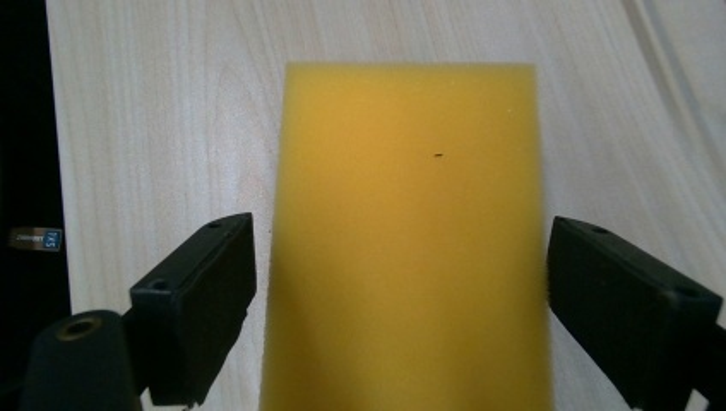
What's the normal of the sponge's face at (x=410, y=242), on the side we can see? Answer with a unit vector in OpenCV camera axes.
x=-0.04, y=-0.18, z=-0.98
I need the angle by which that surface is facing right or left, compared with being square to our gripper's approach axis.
3° left
